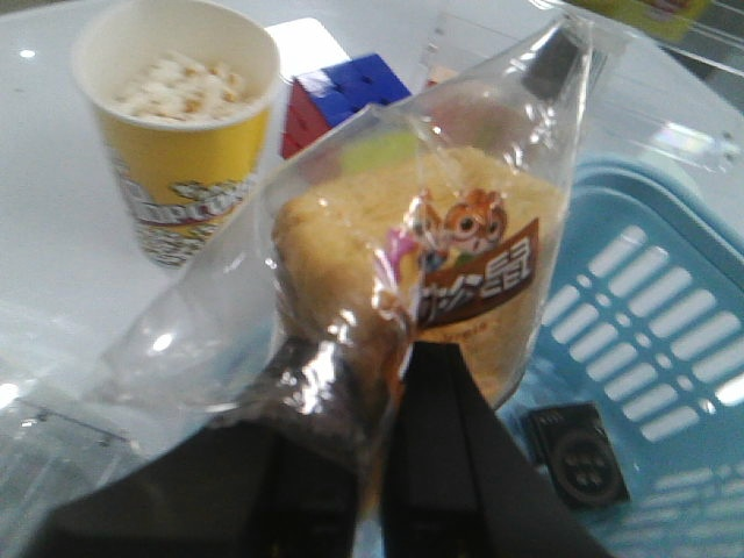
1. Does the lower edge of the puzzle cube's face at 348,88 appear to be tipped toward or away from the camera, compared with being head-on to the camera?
Toward.
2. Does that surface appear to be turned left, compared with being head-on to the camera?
No.
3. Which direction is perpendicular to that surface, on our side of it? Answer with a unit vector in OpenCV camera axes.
[0.20, -0.52, -0.83]
